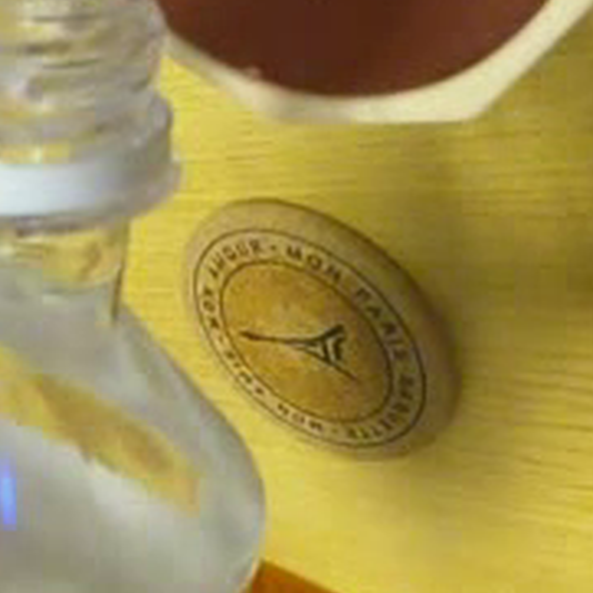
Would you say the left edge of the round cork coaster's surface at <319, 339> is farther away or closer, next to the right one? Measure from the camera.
Farther away
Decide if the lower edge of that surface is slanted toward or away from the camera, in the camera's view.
Away from the camera
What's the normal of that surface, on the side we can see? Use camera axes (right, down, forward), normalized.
[-0.59, 0.54, -0.60]
